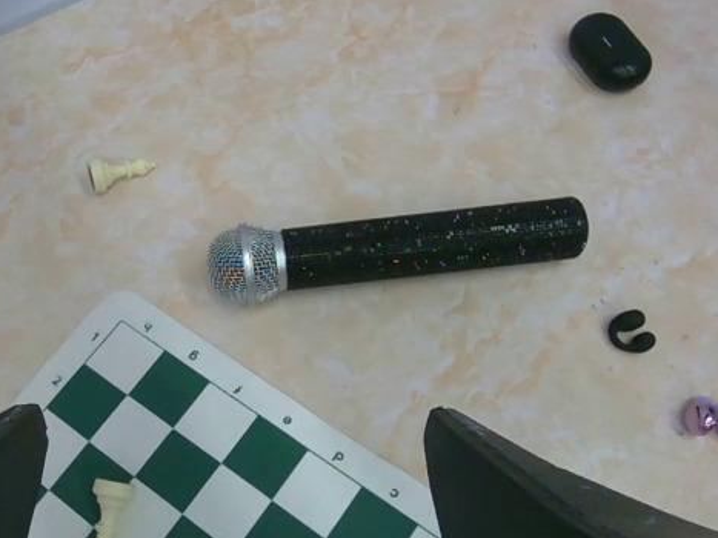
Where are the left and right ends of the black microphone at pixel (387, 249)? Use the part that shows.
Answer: (209, 270) and (588, 225)
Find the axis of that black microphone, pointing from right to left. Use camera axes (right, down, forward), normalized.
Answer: [-0.97, 0.11, -0.22]
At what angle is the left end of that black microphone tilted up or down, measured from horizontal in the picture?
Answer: 7° down
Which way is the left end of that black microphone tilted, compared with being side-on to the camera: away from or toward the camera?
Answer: Toward
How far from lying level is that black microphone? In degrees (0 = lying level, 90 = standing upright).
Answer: 4°
